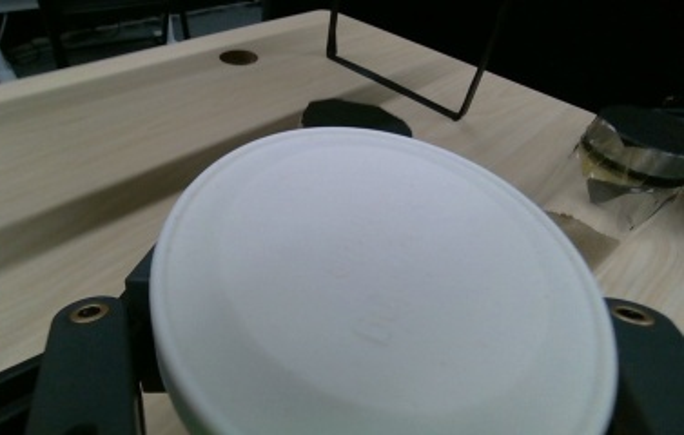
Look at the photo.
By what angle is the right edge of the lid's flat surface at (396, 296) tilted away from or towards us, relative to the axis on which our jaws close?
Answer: 2 degrees away from us
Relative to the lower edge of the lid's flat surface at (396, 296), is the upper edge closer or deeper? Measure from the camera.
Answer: deeper
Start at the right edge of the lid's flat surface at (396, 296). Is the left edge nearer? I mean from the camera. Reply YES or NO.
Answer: YES
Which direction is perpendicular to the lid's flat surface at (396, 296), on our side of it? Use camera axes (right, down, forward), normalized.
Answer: (0.12, -0.68, -0.72)
